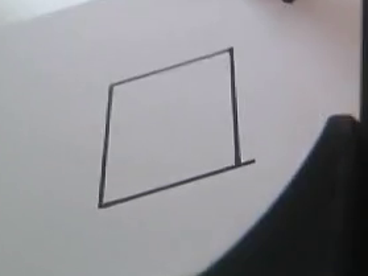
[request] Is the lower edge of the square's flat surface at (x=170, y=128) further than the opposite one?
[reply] no
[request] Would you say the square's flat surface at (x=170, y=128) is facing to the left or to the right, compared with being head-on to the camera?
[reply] left
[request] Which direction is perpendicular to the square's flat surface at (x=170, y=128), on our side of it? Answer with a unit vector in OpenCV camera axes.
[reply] (-0.49, -0.44, -0.75)
